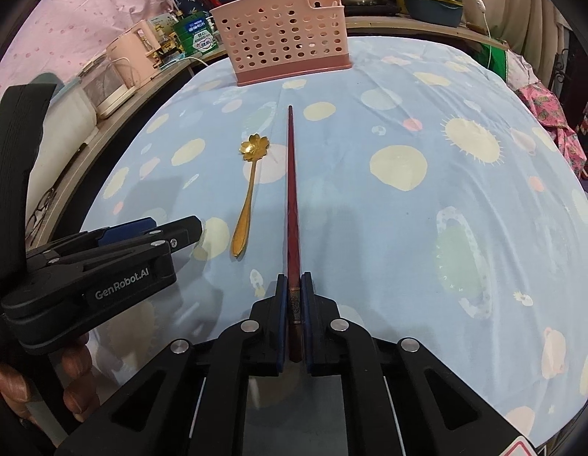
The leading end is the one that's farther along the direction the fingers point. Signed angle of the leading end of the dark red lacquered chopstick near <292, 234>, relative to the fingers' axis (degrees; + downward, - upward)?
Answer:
-41
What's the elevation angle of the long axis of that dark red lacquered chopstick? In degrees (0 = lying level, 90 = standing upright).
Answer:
2°
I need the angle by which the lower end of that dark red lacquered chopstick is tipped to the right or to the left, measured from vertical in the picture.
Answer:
To the right by 1°
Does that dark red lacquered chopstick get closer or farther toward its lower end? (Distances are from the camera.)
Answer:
Closer
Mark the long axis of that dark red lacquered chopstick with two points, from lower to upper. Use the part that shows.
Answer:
<296, 361> and <290, 106>
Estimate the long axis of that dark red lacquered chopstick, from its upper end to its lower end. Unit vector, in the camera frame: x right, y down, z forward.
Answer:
[0.02, 0.83, -0.56]
